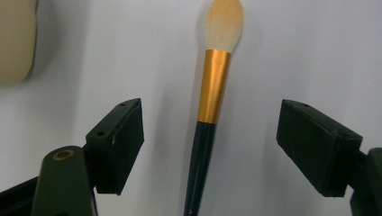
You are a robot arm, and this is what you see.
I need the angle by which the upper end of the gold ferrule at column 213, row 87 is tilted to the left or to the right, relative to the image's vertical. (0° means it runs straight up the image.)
10 deg right
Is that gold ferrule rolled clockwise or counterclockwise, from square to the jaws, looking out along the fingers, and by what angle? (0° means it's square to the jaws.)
10 deg CW
